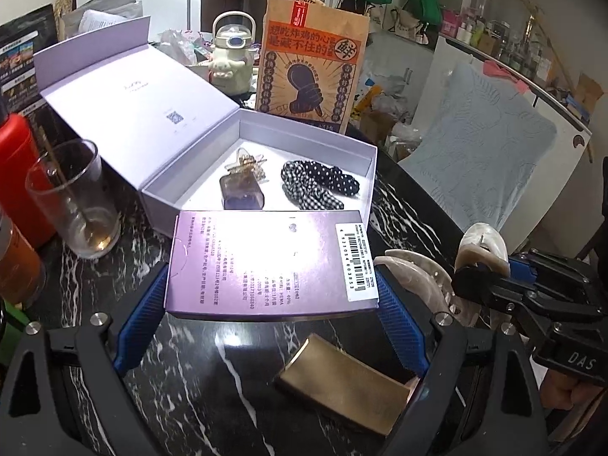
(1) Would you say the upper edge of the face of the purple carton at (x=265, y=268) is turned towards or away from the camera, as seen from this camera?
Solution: away
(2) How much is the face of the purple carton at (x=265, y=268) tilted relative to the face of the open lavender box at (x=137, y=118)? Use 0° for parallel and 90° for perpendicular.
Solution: 27 degrees
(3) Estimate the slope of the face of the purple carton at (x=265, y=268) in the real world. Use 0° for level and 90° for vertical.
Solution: 12 degrees
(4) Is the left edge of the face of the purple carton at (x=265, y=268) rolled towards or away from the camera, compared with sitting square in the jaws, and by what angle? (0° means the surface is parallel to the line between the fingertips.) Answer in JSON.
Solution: {"direction": "none", "degrees": 0}
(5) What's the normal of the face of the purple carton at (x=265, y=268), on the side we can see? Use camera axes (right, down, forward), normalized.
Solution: [0.14, -0.46, -0.88]
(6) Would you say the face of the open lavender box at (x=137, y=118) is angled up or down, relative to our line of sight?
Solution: up
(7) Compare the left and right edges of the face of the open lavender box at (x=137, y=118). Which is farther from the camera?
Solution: the right edge
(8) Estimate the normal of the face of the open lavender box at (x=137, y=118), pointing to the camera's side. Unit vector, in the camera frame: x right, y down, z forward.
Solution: [0.57, -0.41, -0.71]
